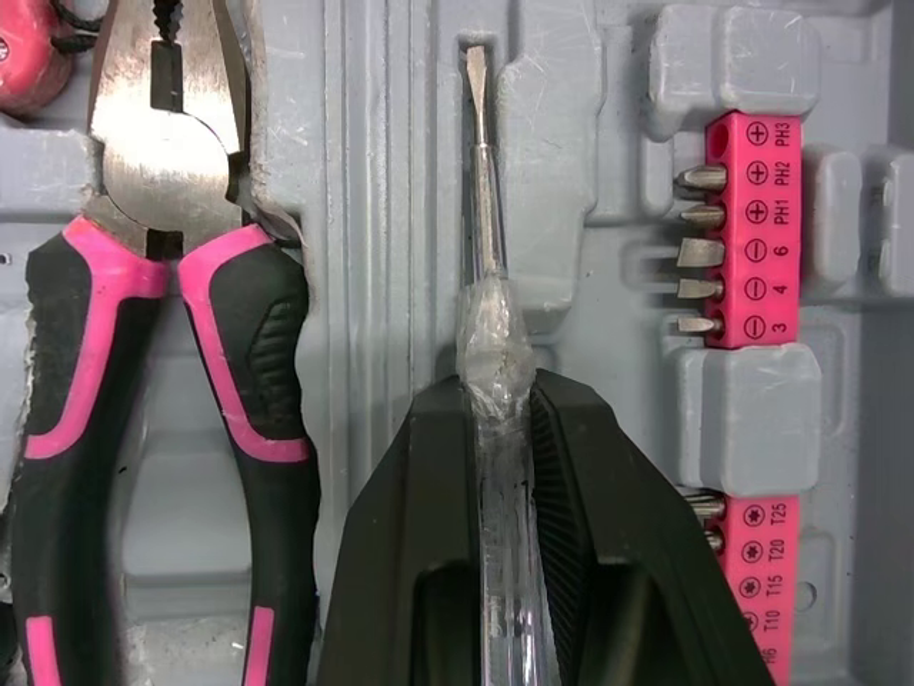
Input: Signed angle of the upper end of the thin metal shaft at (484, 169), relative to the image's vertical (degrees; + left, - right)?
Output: 3
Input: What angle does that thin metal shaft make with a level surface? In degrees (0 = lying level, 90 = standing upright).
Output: 2 degrees
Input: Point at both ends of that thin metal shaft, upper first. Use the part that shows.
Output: (477, 46) and (490, 280)
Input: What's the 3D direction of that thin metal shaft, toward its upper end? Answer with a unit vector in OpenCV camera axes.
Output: (-0.06, -1.00, 0.00)
